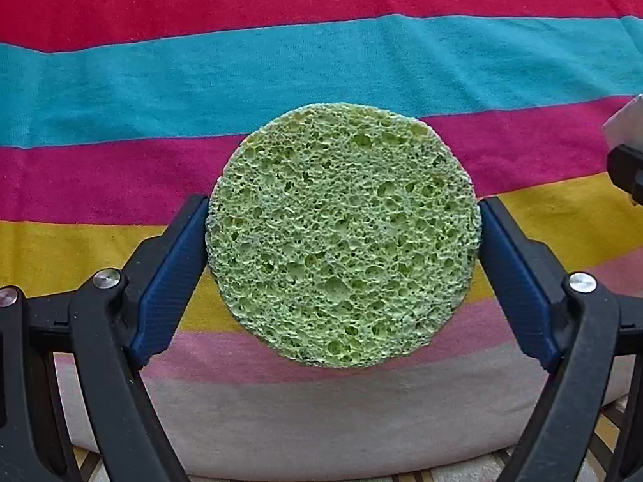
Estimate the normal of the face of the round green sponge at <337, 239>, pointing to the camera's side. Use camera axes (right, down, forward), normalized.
(-0.07, -0.02, -1.00)
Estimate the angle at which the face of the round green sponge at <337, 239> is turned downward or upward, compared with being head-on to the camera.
2 deg up
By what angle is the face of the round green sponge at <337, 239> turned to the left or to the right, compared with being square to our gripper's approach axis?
3 deg left
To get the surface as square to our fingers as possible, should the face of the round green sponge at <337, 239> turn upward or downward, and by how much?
turn it 38 deg down
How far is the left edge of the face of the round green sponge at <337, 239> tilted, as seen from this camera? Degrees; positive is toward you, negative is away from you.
-2
